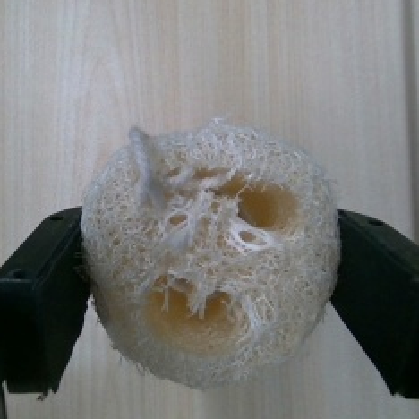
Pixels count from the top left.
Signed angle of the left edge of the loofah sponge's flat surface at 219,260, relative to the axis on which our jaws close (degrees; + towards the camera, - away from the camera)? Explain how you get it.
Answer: Normal (right, down, forward): x=0.14, y=0.15, z=-0.98
Line between the fingertips: x=0.99, y=0.00, z=0.10
Result: 2
